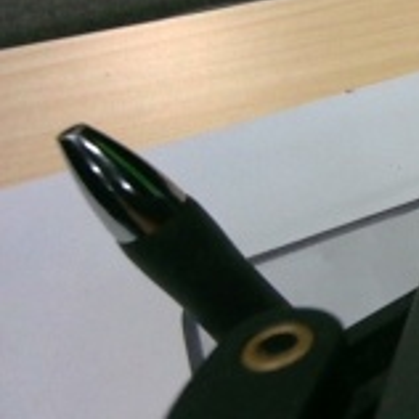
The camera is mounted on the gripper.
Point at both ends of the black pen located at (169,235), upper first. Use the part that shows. (68,130) and (260,330)
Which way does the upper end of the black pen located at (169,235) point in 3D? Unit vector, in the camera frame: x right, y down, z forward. x=-0.57, y=-0.73, z=-0.39
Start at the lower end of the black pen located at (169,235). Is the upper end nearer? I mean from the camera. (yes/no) yes
